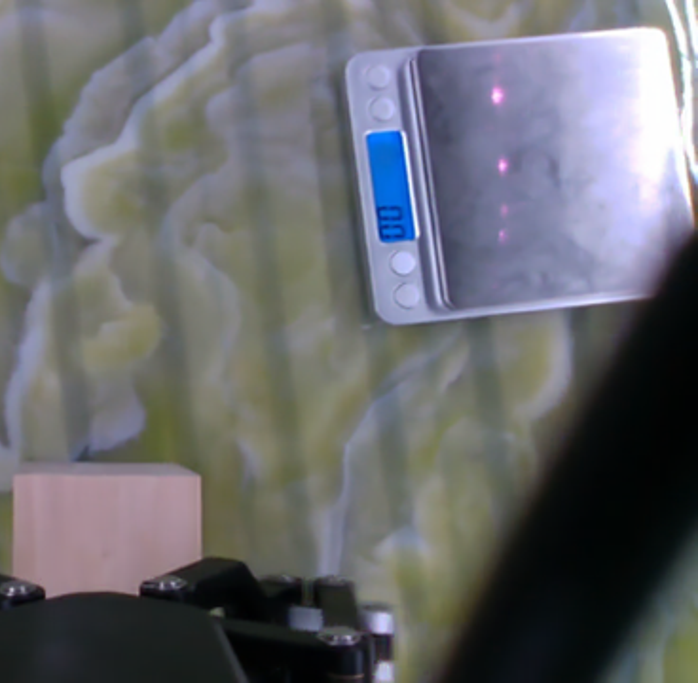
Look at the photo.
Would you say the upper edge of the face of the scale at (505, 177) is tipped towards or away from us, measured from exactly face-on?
away from us

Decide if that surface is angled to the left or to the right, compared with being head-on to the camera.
to the right

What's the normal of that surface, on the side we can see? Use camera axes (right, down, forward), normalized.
x=0.29, y=-0.07, z=-0.95

